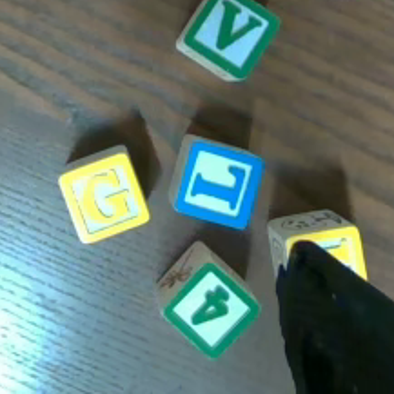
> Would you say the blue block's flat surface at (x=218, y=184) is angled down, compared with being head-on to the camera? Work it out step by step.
Normal (right, down, forward): x=0.15, y=0.18, z=-0.97
Result: Yep.
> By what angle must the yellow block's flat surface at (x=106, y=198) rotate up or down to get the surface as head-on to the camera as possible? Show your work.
Normal (right, down, forward): x=0.14, y=0.20, z=-0.97
Result: Turn it 12° up.
